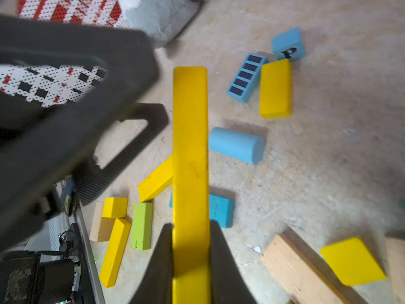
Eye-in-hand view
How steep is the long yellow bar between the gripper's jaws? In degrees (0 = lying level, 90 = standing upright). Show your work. Ends: upper (191,66); lower (189,303)
Axis, lower to upper (right, down, forward): (0.01, -1.00, 0.04)
Up: (-0.58, -0.22, -0.79)
Result: 11 degrees
